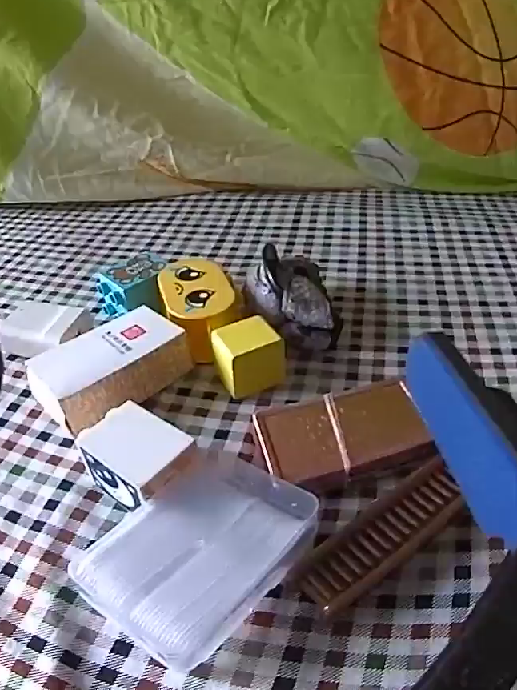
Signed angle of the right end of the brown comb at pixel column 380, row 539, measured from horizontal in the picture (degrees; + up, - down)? 38
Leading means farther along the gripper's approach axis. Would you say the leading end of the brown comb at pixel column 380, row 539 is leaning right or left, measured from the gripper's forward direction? Right
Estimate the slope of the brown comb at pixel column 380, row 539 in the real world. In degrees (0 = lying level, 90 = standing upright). 1 deg
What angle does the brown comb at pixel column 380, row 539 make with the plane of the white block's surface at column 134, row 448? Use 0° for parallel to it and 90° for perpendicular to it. 0 deg
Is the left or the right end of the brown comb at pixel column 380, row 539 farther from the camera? Right
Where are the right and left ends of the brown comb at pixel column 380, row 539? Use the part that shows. column 456, row 472 and column 297, row 597
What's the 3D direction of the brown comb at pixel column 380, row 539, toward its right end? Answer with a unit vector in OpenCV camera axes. (0.81, -0.40, 0.42)
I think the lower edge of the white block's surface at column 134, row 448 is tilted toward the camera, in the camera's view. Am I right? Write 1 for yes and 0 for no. 1
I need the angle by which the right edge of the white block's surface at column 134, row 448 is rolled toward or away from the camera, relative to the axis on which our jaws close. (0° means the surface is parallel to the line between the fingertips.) 6 deg toward
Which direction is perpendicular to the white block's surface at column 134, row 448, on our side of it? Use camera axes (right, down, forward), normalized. (-0.03, -0.76, -0.65)
